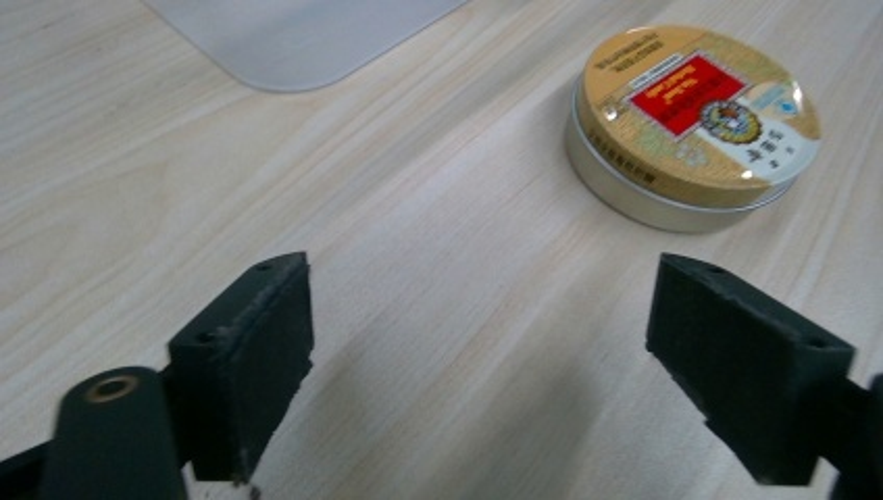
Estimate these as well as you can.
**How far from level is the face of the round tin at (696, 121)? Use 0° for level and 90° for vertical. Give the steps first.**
Normal (right, down, forward): x=0.03, y=-0.49, z=-0.87
Up: x=0.05, y=-0.48, z=-0.88
Result: 1 degree

